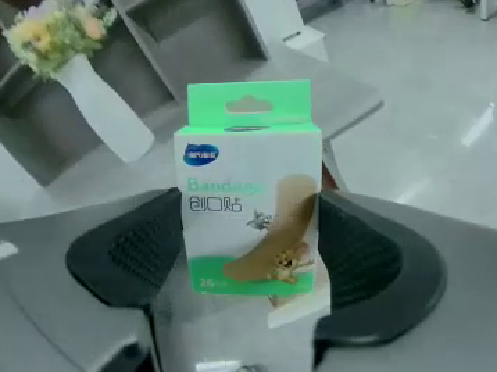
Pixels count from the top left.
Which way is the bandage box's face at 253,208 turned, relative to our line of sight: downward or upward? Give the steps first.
Normal (right, down, forward): (-0.09, 0.41, -0.91)
Result: Down
